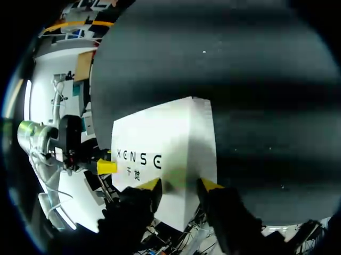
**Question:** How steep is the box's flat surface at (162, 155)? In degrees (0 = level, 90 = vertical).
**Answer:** 20 deg

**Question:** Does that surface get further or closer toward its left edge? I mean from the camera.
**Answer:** further

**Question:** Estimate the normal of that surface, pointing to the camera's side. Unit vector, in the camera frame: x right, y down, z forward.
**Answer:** (-0.66, -0.16, -0.74)

